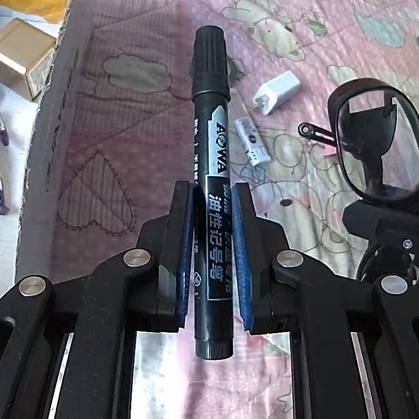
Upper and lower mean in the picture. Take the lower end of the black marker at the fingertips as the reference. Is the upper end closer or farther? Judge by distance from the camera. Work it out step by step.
Ends: upper (209, 25); lower (214, 359)
Axis, lower to upper (right, down, forward): (-0.01, -0.99, 0.12)
Result: Farther.
